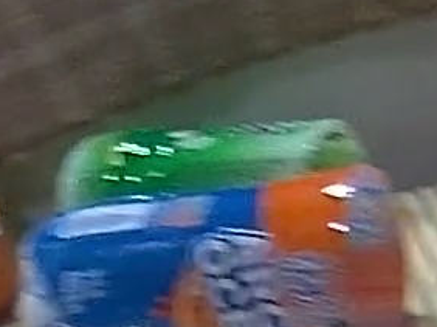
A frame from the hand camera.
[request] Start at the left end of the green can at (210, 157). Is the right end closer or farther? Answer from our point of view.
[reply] closer
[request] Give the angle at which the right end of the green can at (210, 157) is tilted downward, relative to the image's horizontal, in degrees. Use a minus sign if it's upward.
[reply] -5
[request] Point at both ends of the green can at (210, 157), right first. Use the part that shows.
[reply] (366, 147) and (54, 175)
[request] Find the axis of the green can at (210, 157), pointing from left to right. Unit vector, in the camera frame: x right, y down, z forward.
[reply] x=0.88, y=-0.09, z=-0.47
